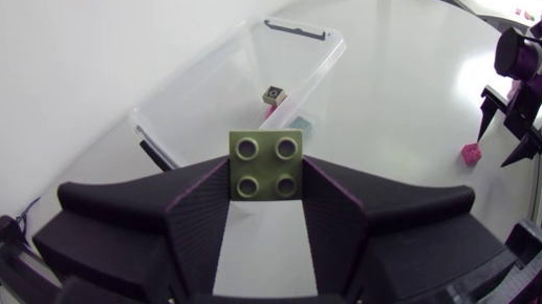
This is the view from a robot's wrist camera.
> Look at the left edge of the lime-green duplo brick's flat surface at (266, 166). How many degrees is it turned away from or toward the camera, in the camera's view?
1 degree away from the camera
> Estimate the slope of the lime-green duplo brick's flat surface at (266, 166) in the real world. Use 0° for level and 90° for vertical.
39 degrees
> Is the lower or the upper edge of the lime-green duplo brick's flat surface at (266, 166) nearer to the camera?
the upper edge
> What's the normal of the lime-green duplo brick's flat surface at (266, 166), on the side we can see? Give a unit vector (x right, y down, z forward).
[0.01, 0.10, -0.99]
